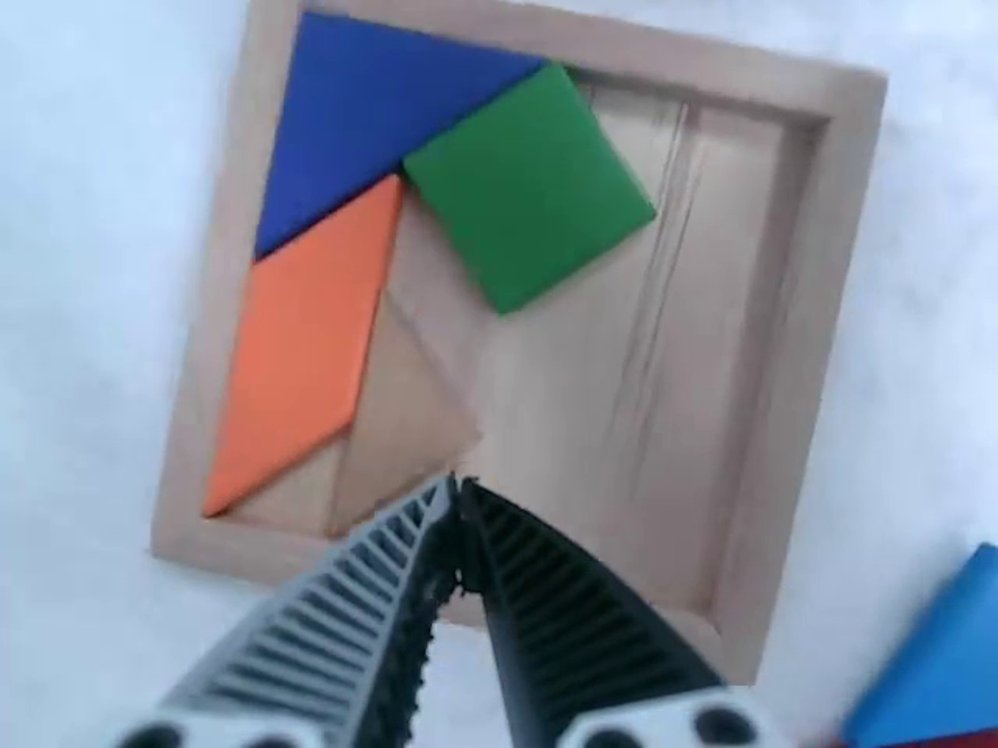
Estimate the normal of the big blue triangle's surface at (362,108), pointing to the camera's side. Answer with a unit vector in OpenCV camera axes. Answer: (-0.09, -0.04, -1.00)
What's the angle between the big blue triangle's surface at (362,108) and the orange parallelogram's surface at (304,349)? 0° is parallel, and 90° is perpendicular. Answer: 1°
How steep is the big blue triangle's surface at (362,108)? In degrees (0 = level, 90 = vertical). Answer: 2°
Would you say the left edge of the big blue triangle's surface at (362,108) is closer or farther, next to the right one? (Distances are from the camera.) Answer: Farther
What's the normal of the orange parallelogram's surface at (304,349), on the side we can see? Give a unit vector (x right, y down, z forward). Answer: (-0.07, -0.05, -1.00)
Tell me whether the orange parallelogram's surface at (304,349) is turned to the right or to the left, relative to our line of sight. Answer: Left
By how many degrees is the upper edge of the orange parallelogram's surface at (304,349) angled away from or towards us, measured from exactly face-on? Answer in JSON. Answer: {"direction": "away", "degrees": 5}
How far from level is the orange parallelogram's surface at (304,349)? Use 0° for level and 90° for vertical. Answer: 1°
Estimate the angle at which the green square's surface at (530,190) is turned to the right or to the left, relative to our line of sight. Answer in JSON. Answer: {"direction": "left", "degrees": 2}
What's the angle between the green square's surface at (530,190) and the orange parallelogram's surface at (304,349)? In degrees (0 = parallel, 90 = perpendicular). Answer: 1°
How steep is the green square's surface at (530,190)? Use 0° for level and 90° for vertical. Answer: 2°
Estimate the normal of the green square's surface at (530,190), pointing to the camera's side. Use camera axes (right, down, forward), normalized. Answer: (-0.07, -0.03, -1.00)
